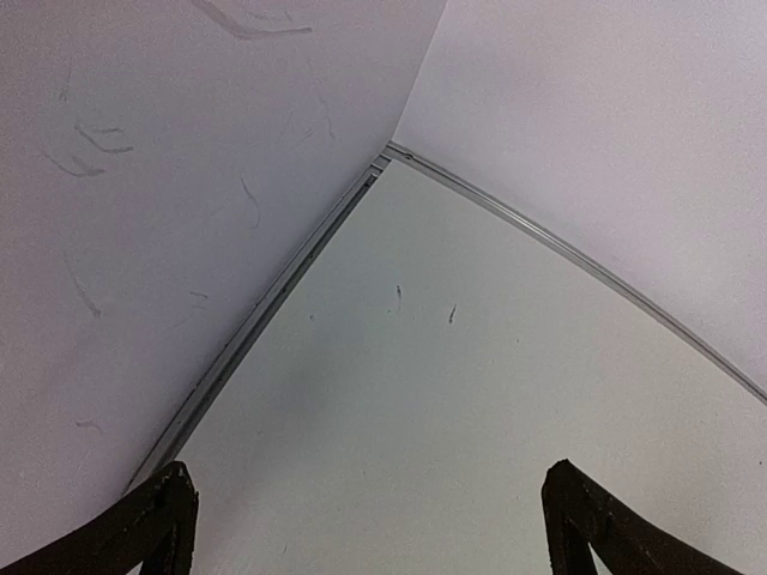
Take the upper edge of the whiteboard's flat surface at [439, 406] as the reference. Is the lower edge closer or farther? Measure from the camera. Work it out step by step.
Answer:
Normal (right, down, forward): (0.28, -0.53, -0.80)
Result: Closer
